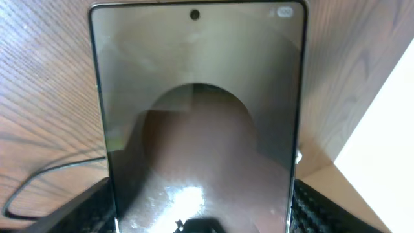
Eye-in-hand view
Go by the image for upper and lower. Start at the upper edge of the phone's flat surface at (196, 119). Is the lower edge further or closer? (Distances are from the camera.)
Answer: Further
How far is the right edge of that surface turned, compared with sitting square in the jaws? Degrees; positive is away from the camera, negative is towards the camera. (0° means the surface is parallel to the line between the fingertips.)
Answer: -3
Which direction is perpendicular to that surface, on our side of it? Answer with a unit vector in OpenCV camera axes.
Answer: x=-0.06, y=0.34, z=-0.94
